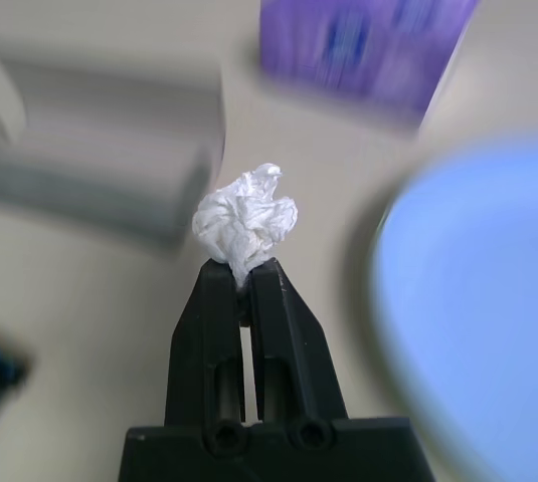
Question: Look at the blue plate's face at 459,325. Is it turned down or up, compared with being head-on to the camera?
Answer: up

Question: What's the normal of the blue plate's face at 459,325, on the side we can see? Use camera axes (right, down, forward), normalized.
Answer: x=0.06, y=-0.57, z=-0.82

